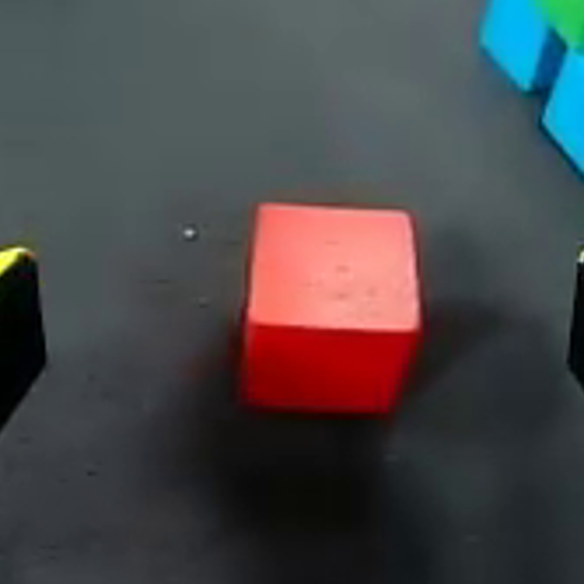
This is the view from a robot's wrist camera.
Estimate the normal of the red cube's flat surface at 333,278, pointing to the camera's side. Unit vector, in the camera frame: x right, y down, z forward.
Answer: x=0.06, y=-0.59, z=-0.81
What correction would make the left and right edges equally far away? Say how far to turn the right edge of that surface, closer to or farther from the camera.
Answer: Turn it 7 deg closer to the camera
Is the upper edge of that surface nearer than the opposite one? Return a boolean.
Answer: False
